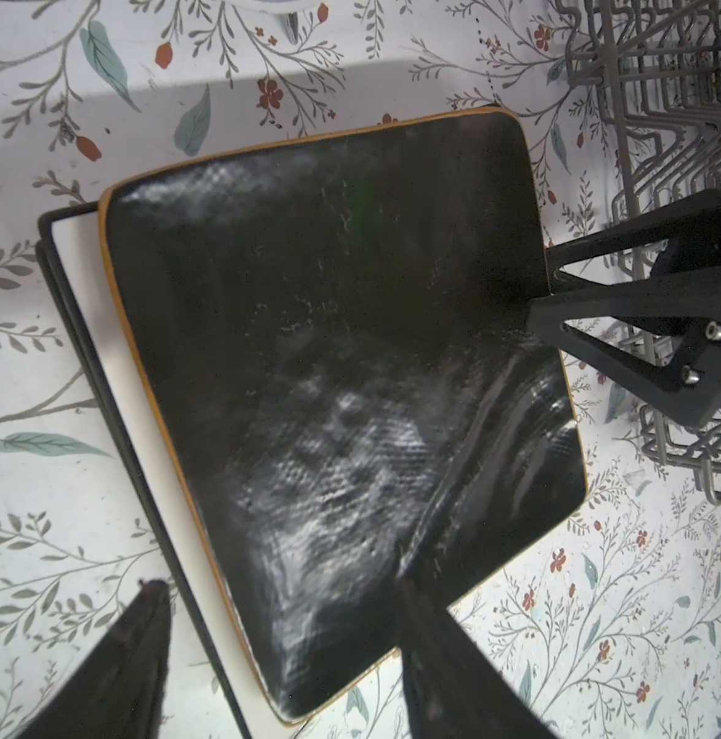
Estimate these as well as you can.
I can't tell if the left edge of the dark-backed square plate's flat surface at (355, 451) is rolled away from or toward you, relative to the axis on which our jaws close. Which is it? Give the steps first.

Normal (right, down, forward): x=0.56, y=0.05, z=-0.83
Line between the fingertips: x=0.98, y=0.00, z=0.18
Result: toward

